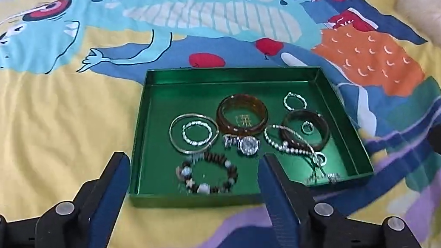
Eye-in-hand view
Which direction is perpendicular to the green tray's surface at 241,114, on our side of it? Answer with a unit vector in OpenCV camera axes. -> [0.05, -0.66, -0.75]
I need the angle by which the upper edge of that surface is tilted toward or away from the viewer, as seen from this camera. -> 44 degrees away.
